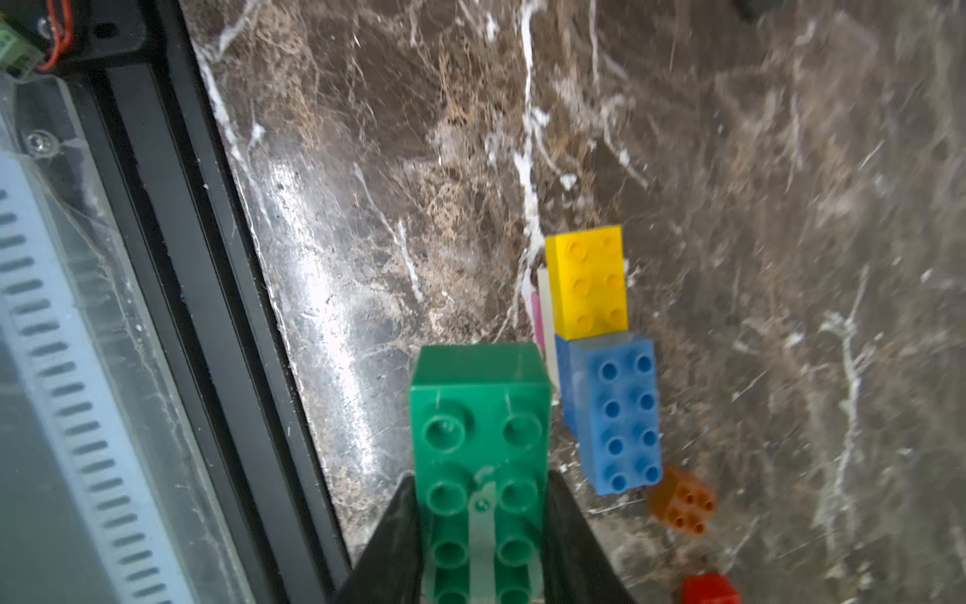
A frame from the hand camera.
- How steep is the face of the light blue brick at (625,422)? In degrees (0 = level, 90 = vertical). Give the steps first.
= Normal (right, down, forward): [0.06, 0.12, -0.99]
Up: [0.15, 0.12, -0.98]
Result: 5 deg.
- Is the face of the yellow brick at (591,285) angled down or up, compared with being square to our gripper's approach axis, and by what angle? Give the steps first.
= Normal (right, down, forward): [0.11, 0.08, -0.99]
Fingers: [0.00, -0.45, 0.89]
Result: 22 deg up.
